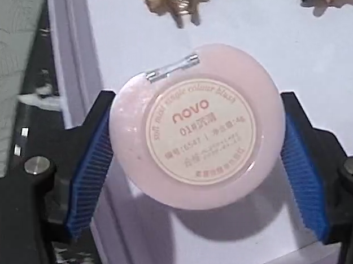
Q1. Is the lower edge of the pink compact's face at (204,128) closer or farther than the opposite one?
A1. closer

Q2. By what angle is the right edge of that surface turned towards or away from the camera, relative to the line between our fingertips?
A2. away by 1 degree

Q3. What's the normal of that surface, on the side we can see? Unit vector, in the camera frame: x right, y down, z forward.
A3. [-0.02, -0.23, -0.97]

